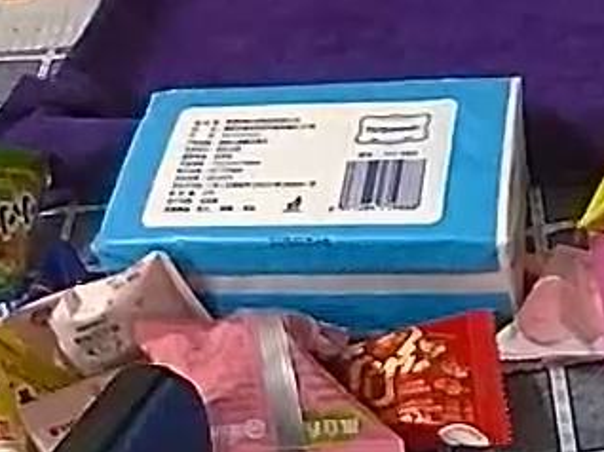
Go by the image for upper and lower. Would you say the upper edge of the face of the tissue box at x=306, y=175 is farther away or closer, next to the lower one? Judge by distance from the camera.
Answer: Farther away.
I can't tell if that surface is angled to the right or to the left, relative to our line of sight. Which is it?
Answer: Left.
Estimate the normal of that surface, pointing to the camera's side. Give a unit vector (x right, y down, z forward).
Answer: x=-0.23, y=-0.67, z=-0.71
